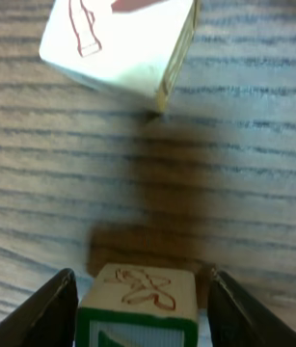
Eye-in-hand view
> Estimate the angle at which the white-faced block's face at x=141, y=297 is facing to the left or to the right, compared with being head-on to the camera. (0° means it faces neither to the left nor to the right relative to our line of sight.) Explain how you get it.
Normal (right, down, forward): x=0.06, y=-0.99, z=-0.11
Result: 7° right
